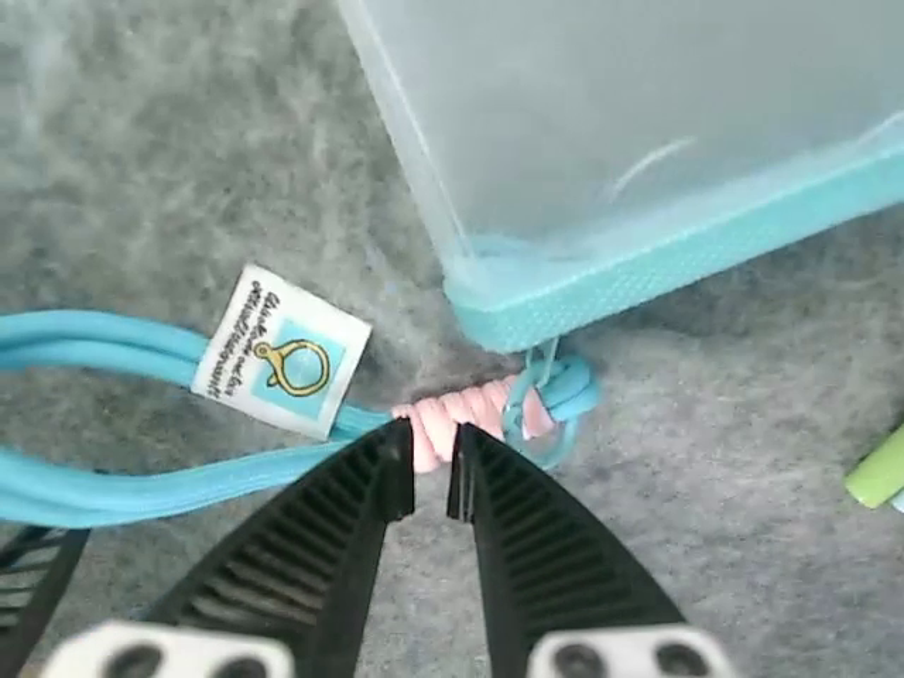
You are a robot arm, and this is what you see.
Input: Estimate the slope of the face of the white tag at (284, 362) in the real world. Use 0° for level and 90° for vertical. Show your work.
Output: Normal (right, down, forward): [0.11, 0.22, -0.97]
Up: [-0.02, 0.41, -0.91]
Result: 13 deg
